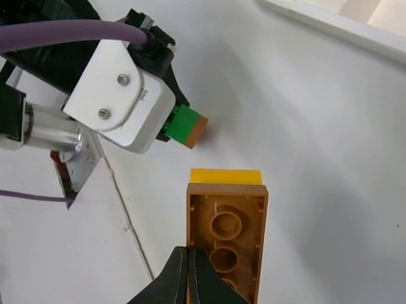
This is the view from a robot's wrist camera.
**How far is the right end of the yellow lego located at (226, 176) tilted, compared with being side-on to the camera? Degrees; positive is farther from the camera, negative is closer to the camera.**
-7

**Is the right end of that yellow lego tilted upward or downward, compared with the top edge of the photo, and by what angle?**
Down by 1 degree.

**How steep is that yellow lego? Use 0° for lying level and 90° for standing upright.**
33 degrees.

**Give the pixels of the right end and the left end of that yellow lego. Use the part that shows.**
(262, 177) and (189, 176)

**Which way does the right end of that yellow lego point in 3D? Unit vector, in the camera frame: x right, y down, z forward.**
(0.98, 0.01, -0.19)

